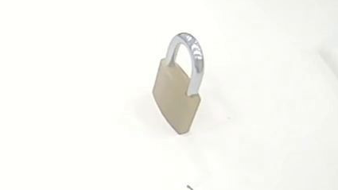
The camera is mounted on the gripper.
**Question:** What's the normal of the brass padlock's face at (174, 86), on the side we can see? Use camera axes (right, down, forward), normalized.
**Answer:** (-0.82, 0.21, -0.53)

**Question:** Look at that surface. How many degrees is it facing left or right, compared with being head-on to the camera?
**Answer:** 57° left.

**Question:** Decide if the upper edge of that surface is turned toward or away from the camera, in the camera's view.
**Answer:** Toward the camera.

